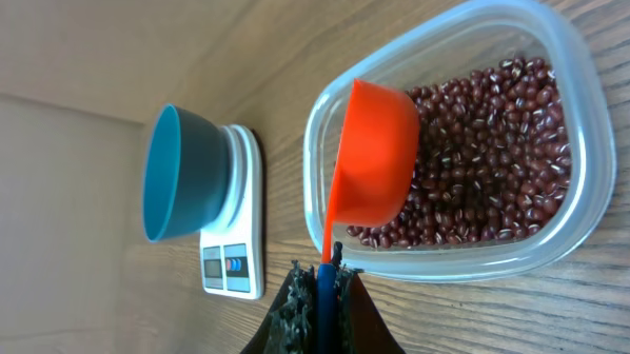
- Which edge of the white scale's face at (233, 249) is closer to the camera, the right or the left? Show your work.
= Normal (right, down, forward): x=-0.79, y=-0.04, z=-0.62
Result: right
